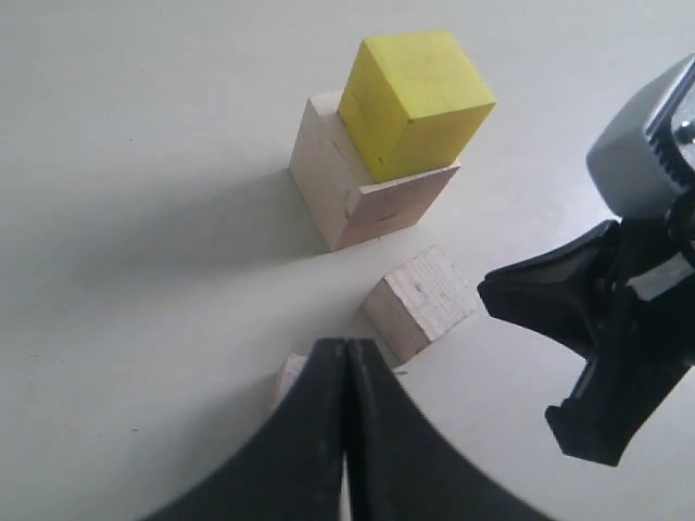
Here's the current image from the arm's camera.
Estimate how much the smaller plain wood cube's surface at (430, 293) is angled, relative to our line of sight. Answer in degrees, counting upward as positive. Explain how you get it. Normal (right, down, forward): (0.27, -0.43, -0.86)
Result: 24
